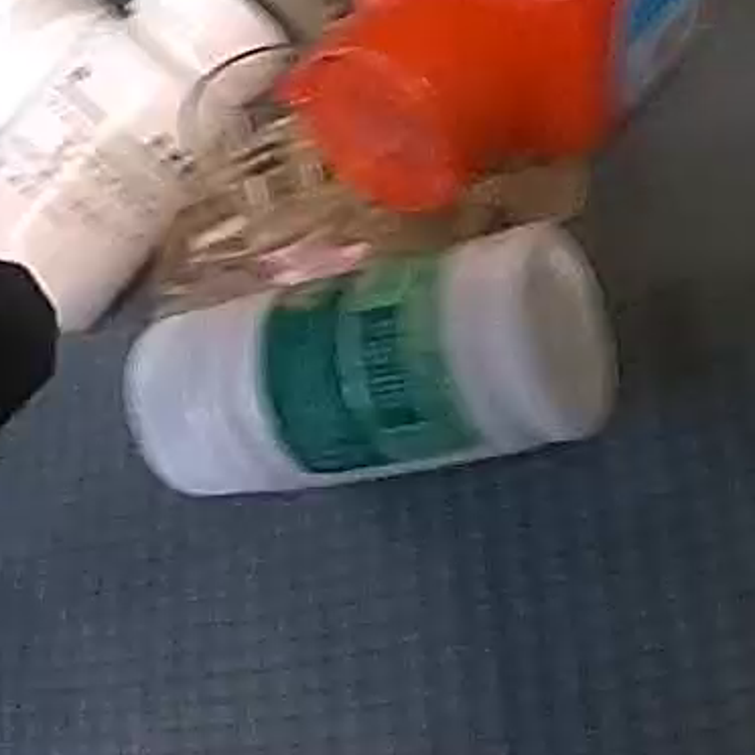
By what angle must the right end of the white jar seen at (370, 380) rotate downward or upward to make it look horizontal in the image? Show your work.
Ends: right (607, 320); left (131, 425)
Result: Turn it downward by 12 degrees
